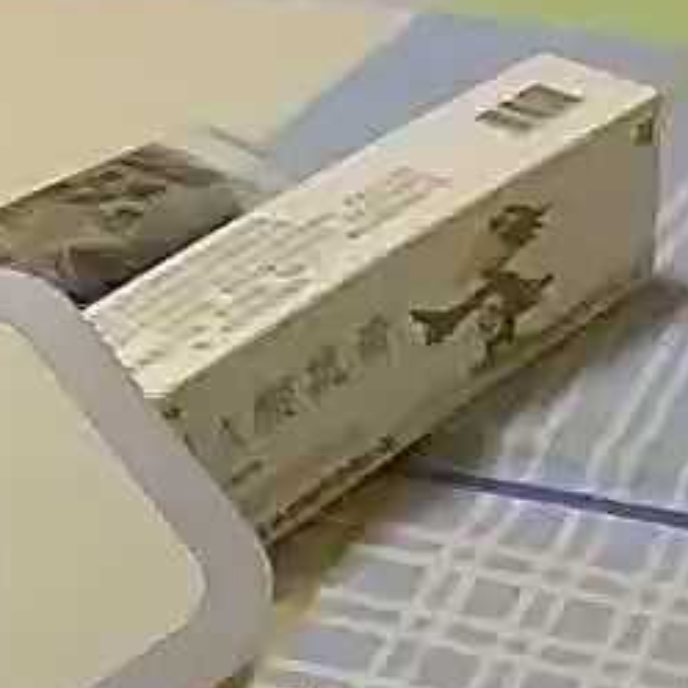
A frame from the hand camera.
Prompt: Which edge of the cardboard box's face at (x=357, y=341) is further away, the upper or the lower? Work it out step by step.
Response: Normal (right, down, forward): x=0.74, y=0.29, z=-0.61
Result: lower

